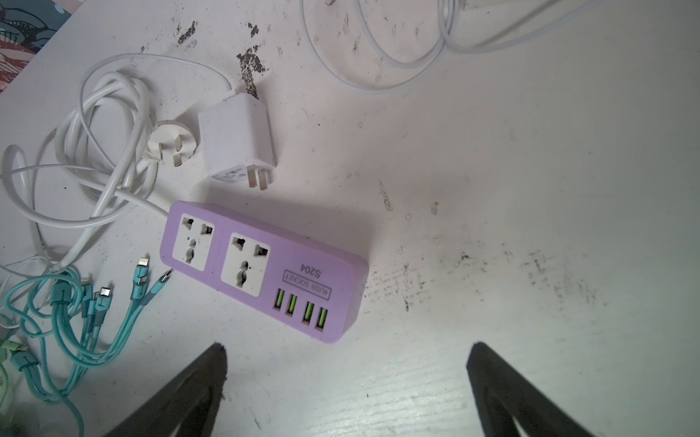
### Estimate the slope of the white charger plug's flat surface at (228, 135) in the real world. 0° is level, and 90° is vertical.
1 degree.

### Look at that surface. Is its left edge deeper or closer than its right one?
Deeper.

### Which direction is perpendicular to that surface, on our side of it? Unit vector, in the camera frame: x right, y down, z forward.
[-0.28, -0.04, -0.96]

